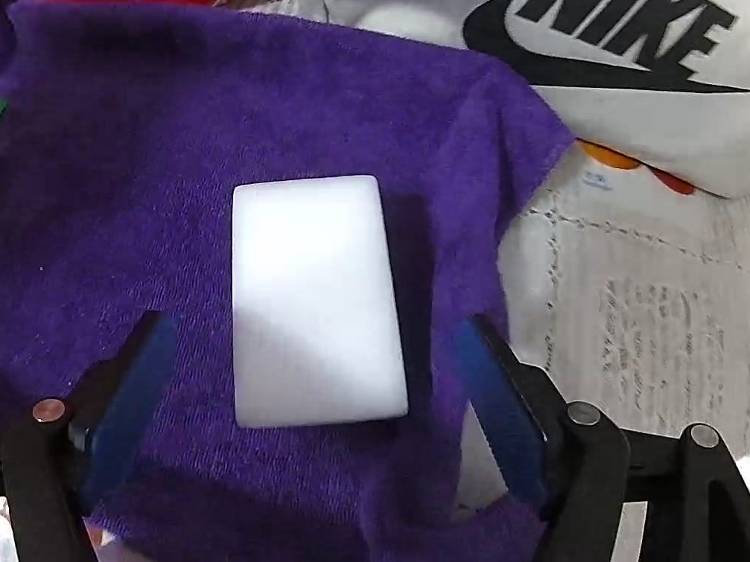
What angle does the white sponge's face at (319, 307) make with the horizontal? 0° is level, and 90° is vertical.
1 degree

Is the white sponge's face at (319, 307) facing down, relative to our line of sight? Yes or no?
no

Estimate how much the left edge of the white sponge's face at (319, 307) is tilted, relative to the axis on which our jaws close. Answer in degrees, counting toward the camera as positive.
0

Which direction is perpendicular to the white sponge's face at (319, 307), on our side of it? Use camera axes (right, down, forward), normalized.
x=0.11, y=-0.32, z=-0.94

